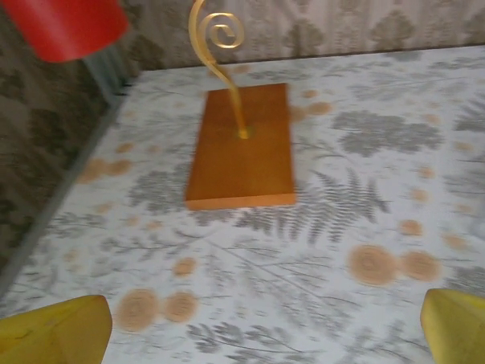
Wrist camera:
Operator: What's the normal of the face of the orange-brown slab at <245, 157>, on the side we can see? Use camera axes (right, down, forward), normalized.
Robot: x=-0.17, y=-0.66, z=-0.73
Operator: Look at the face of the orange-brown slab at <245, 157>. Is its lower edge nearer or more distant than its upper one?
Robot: nearer
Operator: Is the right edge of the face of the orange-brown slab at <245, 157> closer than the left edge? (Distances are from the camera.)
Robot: yep
